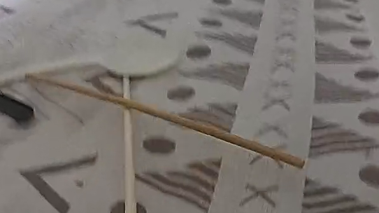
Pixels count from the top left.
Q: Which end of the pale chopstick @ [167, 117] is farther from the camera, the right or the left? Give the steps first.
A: Ends: right [305, 164]; left [28, 74]
Axis, left to right (right, down, forward): (0.88, 0.27, -0.39)
Result: left
